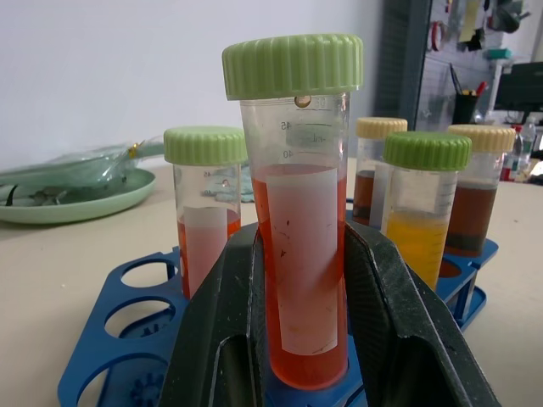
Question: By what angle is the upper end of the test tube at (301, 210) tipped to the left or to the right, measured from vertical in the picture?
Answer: 2 degrees left

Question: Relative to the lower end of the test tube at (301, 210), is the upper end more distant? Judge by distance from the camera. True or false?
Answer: false

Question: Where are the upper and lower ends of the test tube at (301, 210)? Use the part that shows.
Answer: (294, 35) and (307, 389)

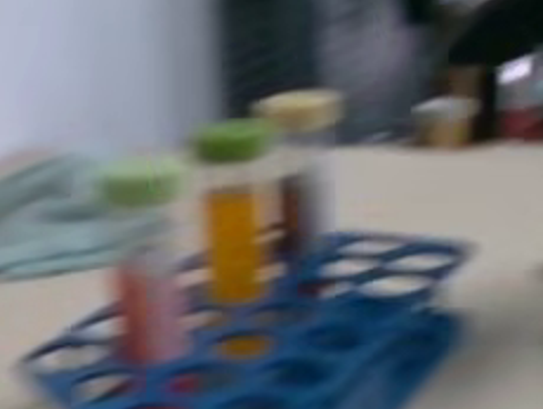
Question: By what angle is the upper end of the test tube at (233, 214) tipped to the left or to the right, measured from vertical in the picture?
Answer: 1 degree left

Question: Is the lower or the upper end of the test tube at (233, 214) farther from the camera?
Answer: lower

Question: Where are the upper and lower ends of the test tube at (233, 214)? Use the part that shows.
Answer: (231, 121) and (235, 303)

